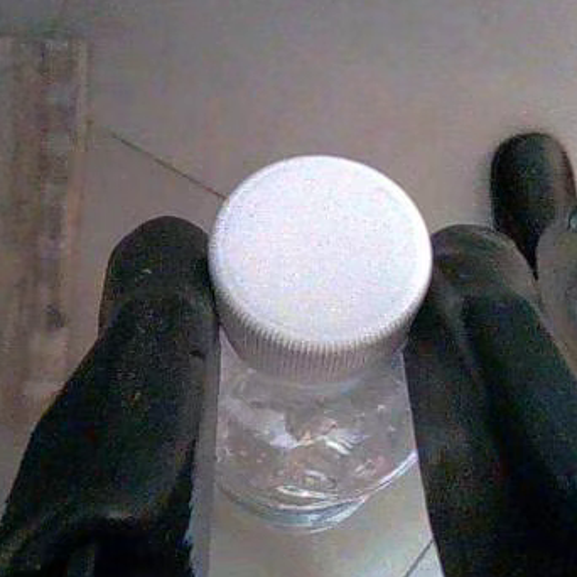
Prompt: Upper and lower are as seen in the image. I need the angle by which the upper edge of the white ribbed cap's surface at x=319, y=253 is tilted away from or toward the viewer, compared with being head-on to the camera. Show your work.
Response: Normal (right, down, forward): [0.04, -0.40, -0.92]
Result: Away from the viewer by 27 degrees.

